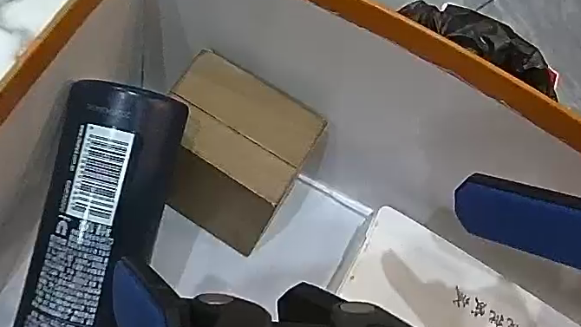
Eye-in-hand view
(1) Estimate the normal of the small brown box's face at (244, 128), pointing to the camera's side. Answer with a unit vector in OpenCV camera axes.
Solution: [0.23, -0.43, -0.88]
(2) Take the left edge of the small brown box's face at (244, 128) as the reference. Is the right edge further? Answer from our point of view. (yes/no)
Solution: yes
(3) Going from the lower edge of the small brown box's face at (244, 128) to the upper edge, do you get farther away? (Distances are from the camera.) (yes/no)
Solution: yes
